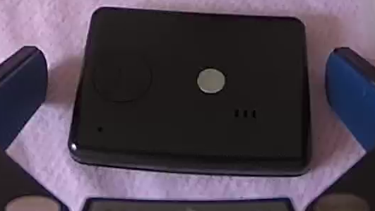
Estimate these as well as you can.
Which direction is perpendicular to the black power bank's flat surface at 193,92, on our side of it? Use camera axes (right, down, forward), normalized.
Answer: x=-0.01, y=-0.40, z=-0.92
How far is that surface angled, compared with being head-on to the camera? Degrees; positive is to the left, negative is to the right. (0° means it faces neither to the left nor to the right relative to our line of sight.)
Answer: 0
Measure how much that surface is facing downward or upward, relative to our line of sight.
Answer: up by 25°
